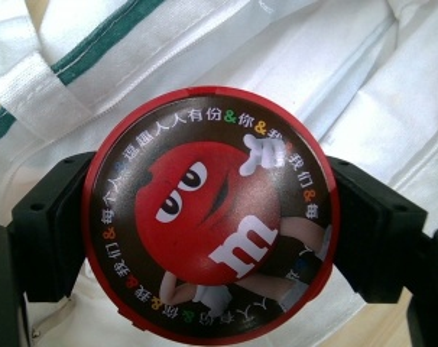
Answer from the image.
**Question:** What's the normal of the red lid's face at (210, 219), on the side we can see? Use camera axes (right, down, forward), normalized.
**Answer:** (0.09, 0.08, -0.99)

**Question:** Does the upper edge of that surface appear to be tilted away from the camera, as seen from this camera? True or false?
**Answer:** False.

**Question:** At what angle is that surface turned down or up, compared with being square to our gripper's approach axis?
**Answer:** 13° up.

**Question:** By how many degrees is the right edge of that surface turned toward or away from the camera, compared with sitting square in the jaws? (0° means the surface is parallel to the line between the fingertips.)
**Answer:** 2° toward.

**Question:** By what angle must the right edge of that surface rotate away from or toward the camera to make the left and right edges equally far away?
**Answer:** Turn it 4° toward the camera.

